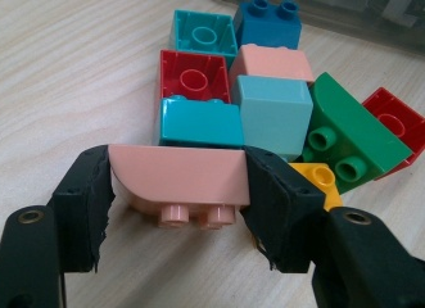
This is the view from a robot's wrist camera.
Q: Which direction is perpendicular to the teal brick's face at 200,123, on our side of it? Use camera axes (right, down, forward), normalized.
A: x=0.28, y=-0.42, z=-0.86
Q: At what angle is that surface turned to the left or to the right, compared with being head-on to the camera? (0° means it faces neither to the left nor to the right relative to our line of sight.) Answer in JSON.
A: {"direction": "right", "degrees": 16}
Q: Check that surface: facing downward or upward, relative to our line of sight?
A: up
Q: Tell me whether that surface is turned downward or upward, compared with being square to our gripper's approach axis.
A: up
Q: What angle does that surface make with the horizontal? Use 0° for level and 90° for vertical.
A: 2 deg
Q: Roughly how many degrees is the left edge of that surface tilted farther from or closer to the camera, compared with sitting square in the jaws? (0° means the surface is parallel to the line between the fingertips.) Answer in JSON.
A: {"direction": "closer", "degrees": 5}
